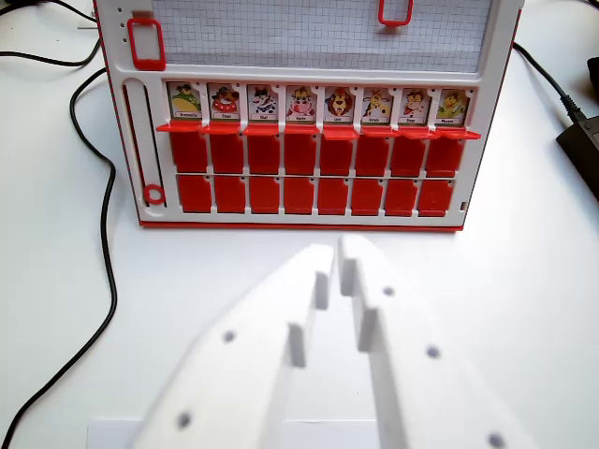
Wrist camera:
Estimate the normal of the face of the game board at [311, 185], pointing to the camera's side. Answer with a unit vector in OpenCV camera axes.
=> x=0.03, y=0.45, z=-0.89
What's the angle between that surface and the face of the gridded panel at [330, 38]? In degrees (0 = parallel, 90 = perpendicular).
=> 2 deg
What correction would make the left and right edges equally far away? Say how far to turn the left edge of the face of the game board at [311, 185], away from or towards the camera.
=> Turn it away from the camera by 4 deg
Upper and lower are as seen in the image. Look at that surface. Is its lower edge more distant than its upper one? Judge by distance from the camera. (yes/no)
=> Yes
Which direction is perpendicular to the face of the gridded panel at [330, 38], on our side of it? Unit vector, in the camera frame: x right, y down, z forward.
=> x=0.02, y=0.48, z=-0.88
